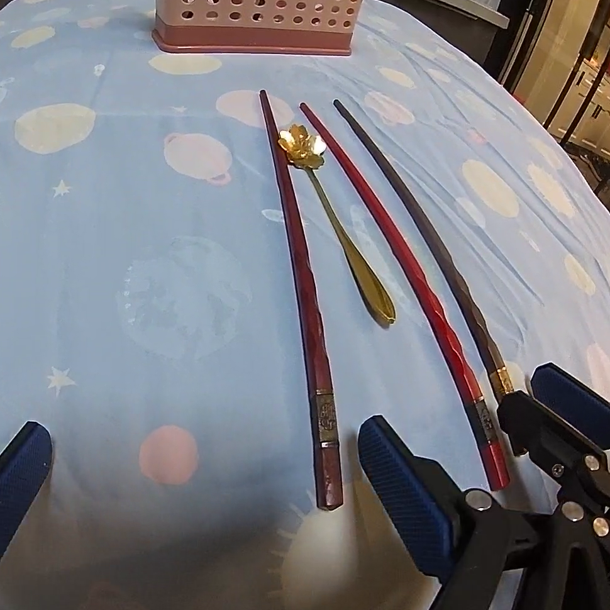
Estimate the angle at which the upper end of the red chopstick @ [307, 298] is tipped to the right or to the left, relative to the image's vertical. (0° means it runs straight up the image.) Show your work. Ends: upper [260, 90]; lower [331, 509]
Result: 10 degrees to the left
